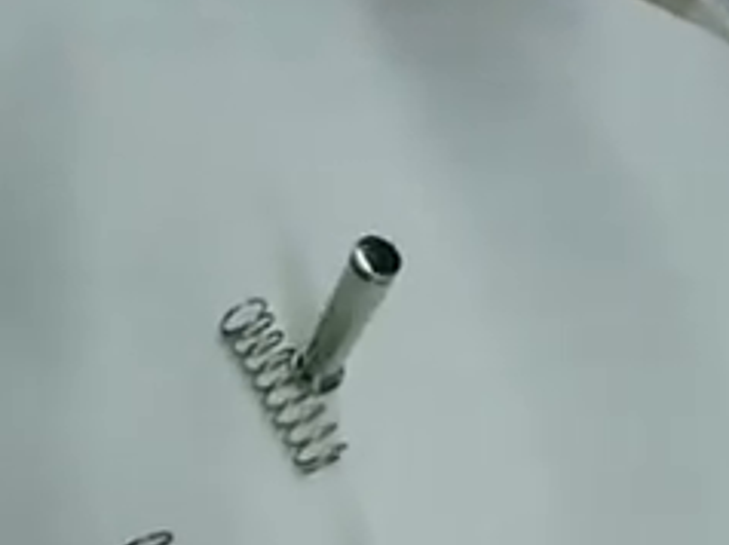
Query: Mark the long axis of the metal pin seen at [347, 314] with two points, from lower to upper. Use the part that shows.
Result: [308, 389] and [385, 239]
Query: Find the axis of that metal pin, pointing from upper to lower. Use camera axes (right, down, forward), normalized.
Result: x=-0.30, y=0.59, z=0.75
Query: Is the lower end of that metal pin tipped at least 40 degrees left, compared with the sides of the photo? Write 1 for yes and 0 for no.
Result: 0
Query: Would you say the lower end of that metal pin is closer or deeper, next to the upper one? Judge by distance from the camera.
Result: deeper
